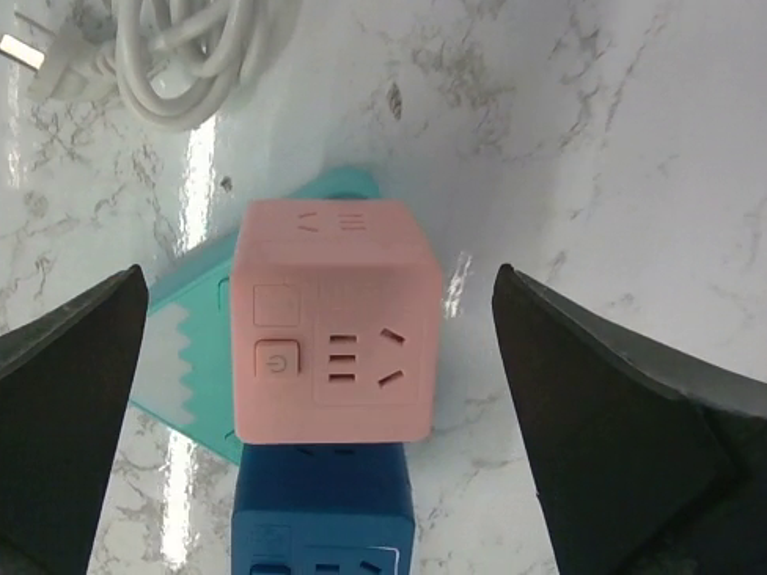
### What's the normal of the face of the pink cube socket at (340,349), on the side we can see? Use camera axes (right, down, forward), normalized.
(0.13, 0.39, -0.91)

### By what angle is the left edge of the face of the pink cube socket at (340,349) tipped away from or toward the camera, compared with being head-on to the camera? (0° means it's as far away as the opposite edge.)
toward by 4°

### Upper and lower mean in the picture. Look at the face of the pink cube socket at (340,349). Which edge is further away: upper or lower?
lower

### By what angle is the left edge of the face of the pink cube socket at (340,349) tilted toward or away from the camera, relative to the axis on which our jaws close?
toward by 2°

